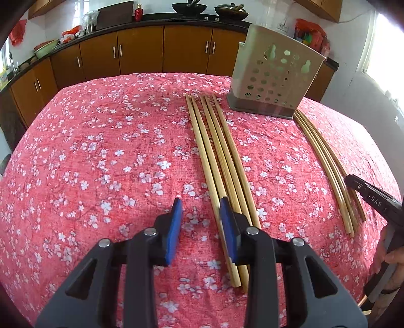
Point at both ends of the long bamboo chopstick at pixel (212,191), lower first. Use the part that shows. (234,287) and (188,94)
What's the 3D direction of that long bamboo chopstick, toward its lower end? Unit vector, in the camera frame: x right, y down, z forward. [0.19, 0.81, -0.56]
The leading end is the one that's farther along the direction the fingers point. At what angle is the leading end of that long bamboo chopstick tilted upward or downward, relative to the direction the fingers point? 40 degrees upward
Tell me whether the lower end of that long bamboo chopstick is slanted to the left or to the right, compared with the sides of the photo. to the right
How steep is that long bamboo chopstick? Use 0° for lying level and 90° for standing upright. 1 degree
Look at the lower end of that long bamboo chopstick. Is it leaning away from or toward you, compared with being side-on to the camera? toward me
